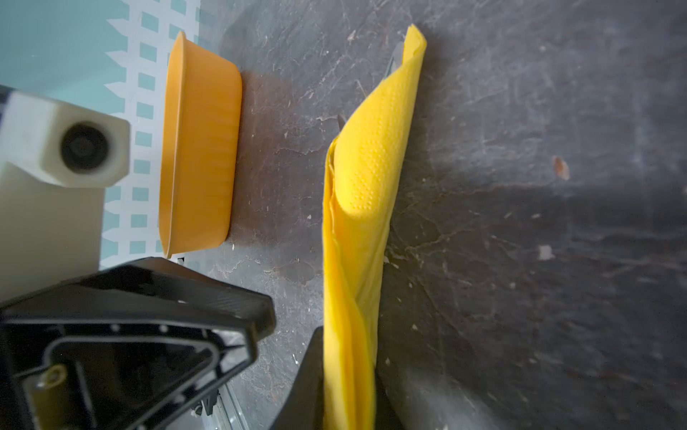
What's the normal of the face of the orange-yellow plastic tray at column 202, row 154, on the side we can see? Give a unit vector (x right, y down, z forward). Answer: (0.79, 0.21, -0.58)
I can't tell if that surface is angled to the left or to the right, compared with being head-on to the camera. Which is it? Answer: right
